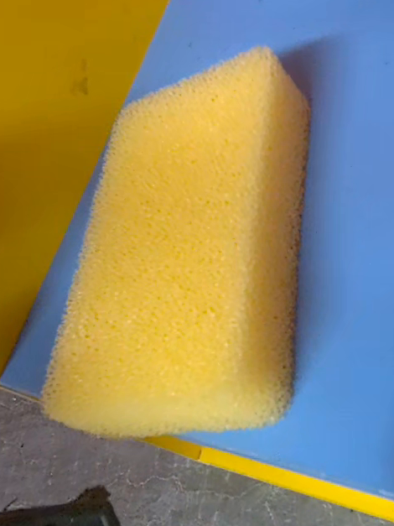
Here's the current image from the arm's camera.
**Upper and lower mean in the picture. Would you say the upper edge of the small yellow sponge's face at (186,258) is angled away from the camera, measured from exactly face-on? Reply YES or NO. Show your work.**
Normal (right, down, forward): [-0.61, -0.42, -0.67]
Result: YES

